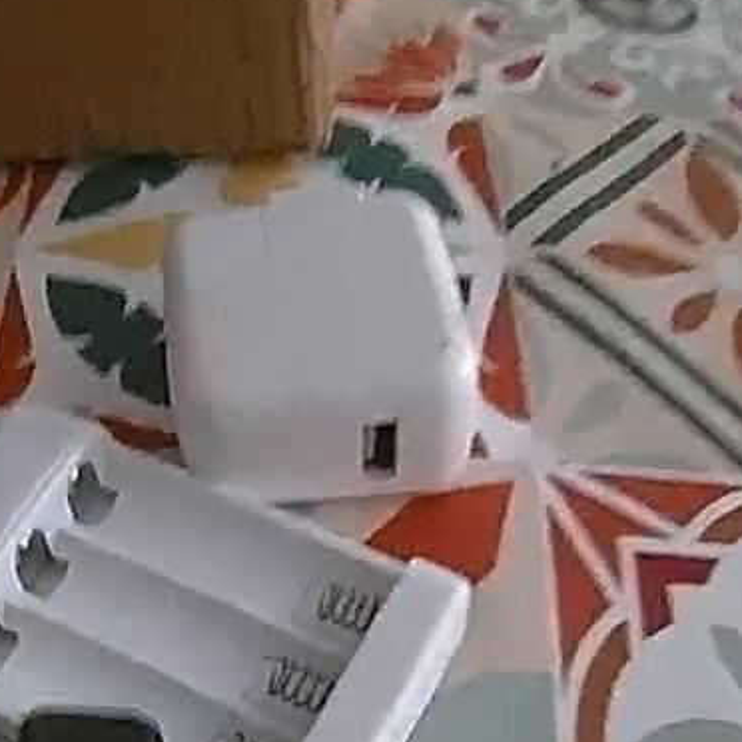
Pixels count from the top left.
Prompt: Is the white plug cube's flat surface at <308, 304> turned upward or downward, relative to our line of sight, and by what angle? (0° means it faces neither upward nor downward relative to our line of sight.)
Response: up by 43°

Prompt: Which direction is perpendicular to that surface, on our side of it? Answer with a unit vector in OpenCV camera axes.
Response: (0.01, -0.64, -0.77)

